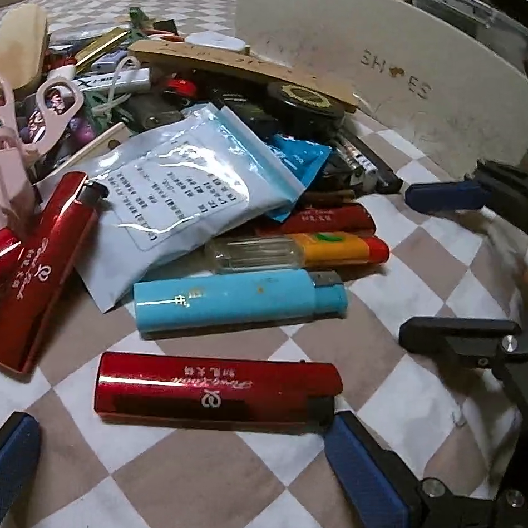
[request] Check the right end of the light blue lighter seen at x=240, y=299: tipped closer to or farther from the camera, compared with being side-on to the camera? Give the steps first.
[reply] Ends: right x=347, y=295; left x=134, y=305
Axis, left to right (right, down, forward): (0.95, -0.03, 0.30)
Result: farther
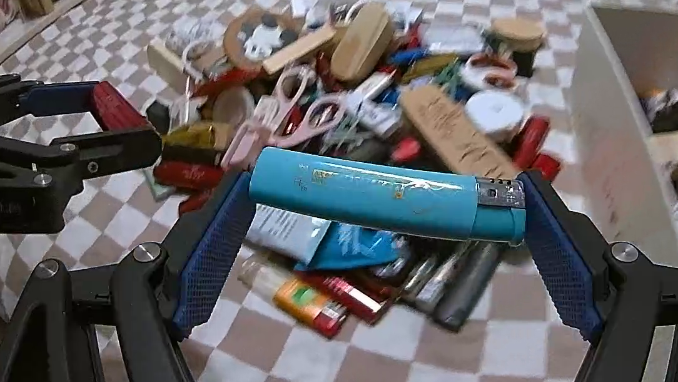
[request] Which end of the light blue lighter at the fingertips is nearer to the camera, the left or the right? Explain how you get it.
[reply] Ends: right x=527, y=216; left x=252, y=169
Axis, left to right (right, down, forward): (0.95, 0.19, -0.26)
Result: right
